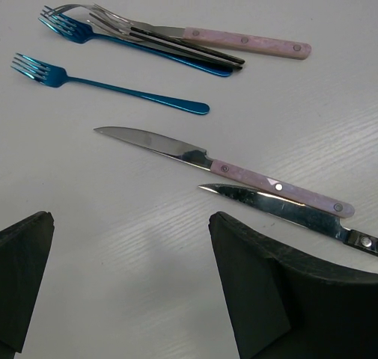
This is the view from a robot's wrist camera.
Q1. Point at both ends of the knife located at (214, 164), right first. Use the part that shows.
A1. (353, 214) and (97, 121)

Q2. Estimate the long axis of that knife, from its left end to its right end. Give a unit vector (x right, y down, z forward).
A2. [0.92, 0.36, -0.16]

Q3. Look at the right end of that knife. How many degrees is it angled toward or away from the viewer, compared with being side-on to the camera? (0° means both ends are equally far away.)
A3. Toward by 7 degrees

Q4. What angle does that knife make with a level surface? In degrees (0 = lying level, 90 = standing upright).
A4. 2 degrees

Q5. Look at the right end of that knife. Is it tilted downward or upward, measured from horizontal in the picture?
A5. Down

